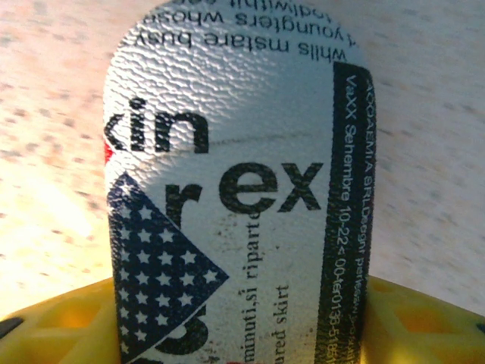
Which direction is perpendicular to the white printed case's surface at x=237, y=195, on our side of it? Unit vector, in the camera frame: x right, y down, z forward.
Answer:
(0.14, 0.12, -0.98)
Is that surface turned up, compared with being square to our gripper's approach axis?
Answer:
yes
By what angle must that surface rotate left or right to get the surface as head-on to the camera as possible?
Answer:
turn it 7° left
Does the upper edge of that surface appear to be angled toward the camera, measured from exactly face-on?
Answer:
yes
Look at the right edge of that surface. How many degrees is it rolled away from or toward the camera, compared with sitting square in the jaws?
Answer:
9° away
